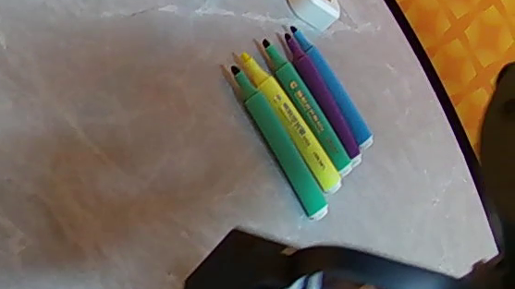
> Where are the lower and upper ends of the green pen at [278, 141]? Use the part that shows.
[321, 217] and [231, 66]
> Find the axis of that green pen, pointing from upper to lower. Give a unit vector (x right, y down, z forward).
[0.55, 0.83, -0.05]
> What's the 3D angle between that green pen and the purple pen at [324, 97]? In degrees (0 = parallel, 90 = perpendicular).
8 degrees
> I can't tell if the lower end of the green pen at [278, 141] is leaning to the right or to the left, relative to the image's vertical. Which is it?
to the right
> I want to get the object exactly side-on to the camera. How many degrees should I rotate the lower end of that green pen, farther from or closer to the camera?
turn it 2 degrees farther from the camera
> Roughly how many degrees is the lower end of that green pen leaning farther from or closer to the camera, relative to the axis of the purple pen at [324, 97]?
7 degrees farther from the camera
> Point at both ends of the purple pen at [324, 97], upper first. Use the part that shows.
[284, 34] and [359, 161]
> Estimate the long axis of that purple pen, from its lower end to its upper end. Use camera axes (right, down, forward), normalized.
[-0.51, -0.84, 0.17]
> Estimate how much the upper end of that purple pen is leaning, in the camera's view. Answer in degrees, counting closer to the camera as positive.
-10
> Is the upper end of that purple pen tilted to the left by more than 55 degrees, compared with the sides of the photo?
no
